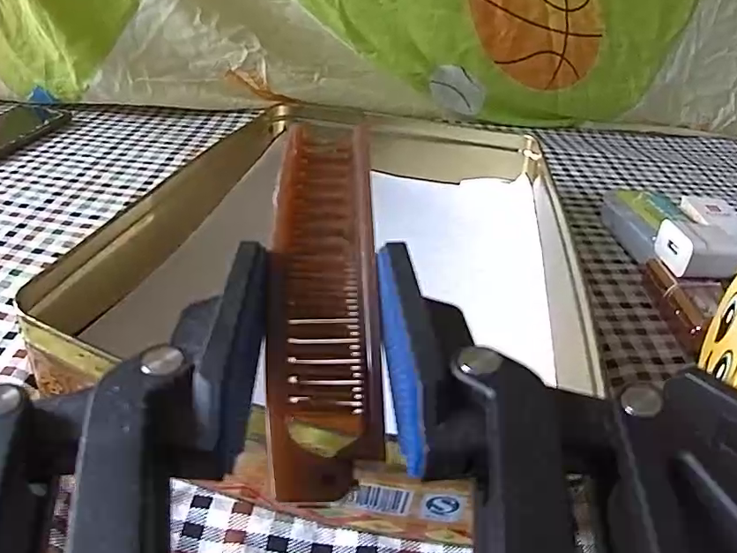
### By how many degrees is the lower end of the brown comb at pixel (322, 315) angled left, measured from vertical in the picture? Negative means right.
1

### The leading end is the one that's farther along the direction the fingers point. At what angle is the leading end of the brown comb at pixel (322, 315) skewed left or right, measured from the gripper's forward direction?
1° right

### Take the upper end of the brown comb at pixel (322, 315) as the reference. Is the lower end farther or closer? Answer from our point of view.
closer

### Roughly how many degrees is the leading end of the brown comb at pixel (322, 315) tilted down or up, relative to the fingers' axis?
30° up

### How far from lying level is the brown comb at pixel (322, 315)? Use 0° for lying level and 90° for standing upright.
27°

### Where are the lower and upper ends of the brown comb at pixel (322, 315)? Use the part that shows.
(320, 503) and (324, 125)

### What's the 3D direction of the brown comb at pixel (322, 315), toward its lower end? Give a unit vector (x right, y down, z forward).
[0.04, 0.88, -0.48]

